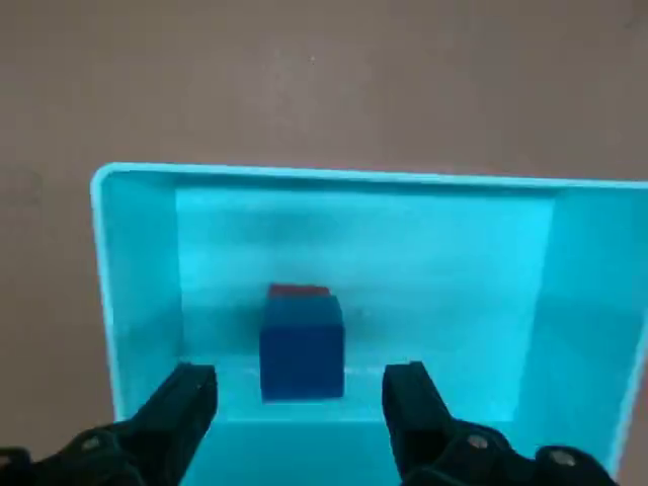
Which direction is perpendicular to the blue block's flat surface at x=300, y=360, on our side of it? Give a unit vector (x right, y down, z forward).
x=0.07, y=0.17, z=-0.98
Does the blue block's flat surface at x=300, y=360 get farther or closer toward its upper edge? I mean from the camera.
Closer.
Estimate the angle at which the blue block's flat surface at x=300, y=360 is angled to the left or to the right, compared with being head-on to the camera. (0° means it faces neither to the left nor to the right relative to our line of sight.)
1° right.
